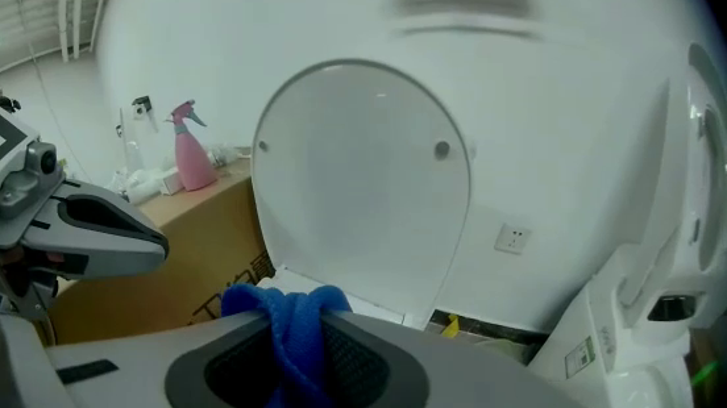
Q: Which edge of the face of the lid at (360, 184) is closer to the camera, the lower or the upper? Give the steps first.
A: Normal (right, down, forward): [-0.36, 0.36, -0.86]
Result: The upper edge
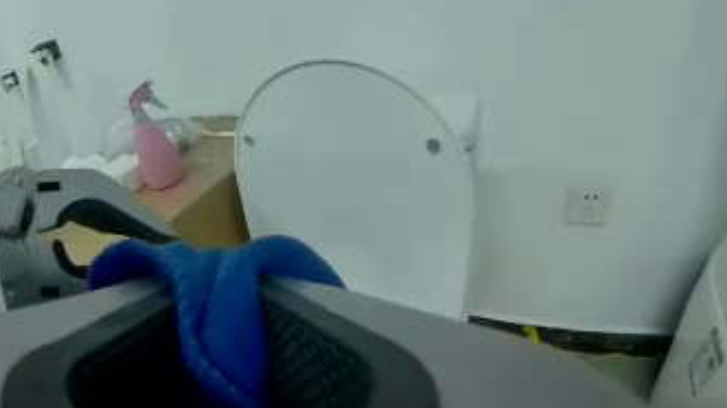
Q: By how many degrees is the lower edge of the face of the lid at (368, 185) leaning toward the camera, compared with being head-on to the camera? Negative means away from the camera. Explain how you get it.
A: Normal (right, down, forward): [-0.40, 0.50, -0.77]
Result: -30
